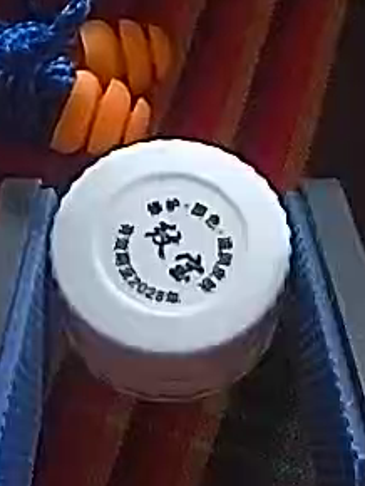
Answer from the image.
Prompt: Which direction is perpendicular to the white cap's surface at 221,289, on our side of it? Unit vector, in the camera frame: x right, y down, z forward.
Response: x=-0.05, y=-0.41, z=-0.91

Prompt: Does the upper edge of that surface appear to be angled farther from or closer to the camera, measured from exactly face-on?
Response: Farther.

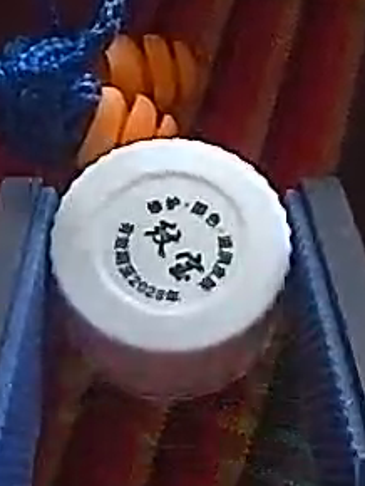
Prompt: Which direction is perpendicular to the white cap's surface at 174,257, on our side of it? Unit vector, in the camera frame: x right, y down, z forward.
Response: x=-0.02, y=-0.27, z=-0.96

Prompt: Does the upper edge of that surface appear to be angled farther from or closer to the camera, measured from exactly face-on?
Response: Farther.

